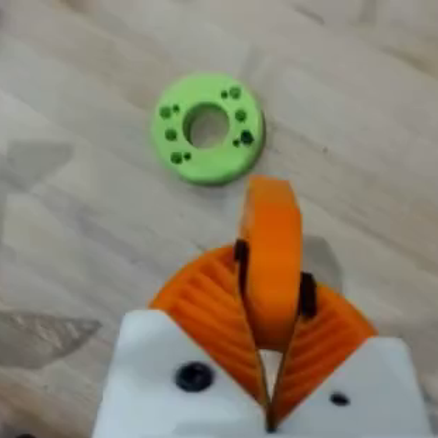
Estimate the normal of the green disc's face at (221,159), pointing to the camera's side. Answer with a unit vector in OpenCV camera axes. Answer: (-0.17, -0.15, -0.97)
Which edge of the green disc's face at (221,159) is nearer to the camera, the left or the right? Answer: Right.
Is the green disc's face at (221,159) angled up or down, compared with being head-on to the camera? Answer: Up.
